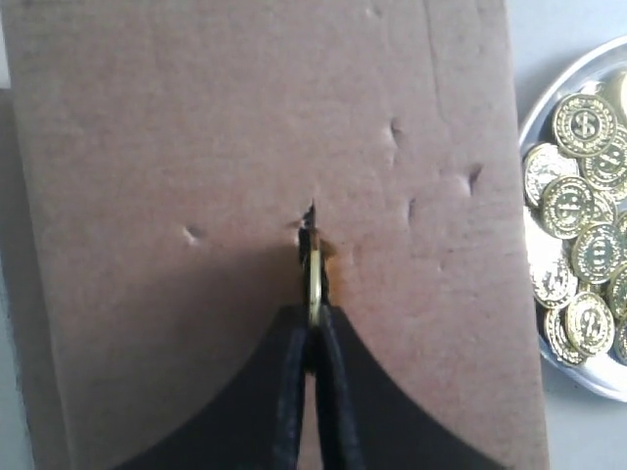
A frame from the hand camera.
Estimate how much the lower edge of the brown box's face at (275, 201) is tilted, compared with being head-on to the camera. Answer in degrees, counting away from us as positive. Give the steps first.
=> Normal (right, down, forward): (0.19, 0.09, -0.98)
Result: 1
